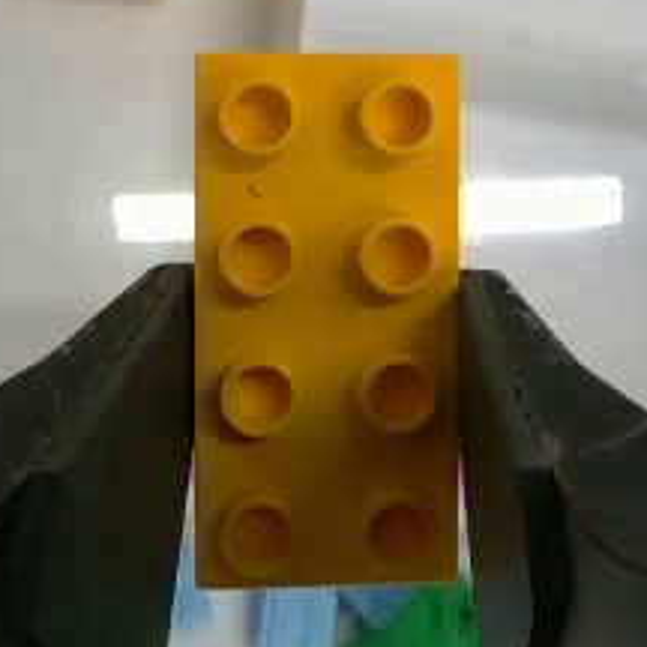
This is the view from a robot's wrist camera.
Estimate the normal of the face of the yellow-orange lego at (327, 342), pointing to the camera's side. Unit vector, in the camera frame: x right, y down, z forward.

(0.03, 0.04, -1.00)

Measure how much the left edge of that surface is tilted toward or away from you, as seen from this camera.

2 deg toward

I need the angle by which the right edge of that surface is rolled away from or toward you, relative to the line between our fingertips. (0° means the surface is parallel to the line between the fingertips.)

6 deg away

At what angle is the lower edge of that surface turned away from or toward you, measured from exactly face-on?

3 deg away

